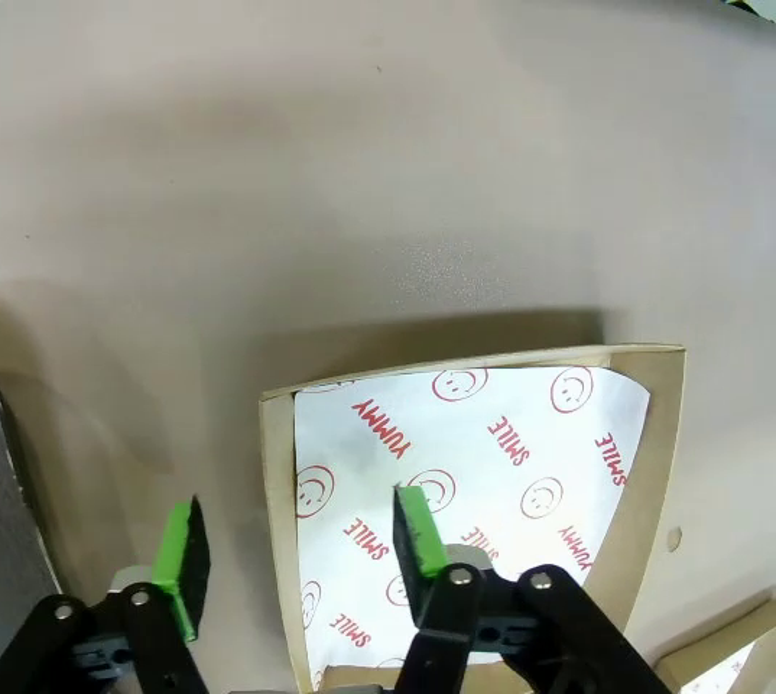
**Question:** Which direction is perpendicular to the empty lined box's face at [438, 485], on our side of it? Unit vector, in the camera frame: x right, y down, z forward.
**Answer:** [0.19, 0.24, -0.95]

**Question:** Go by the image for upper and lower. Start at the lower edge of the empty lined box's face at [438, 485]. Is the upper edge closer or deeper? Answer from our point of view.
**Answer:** closer

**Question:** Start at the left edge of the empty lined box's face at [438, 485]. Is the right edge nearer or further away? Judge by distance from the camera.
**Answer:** further away

